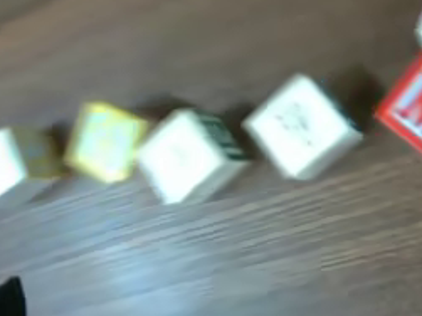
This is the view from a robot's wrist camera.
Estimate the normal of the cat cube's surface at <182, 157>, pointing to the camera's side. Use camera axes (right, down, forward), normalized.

(-0.45, -0.01, -0.89)

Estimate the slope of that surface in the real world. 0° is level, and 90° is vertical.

1°

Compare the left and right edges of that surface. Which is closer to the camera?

the right edge

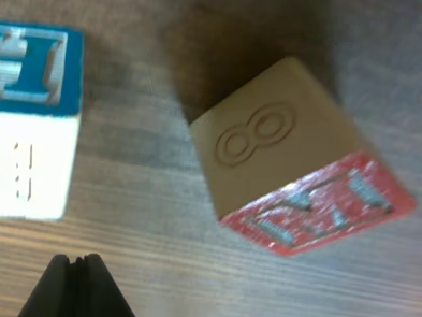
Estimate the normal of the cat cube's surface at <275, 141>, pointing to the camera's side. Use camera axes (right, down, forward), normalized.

(-0.56, -0.36, -0.75)

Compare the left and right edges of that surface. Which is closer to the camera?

the right edge

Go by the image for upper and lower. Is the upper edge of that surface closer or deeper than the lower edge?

deeper

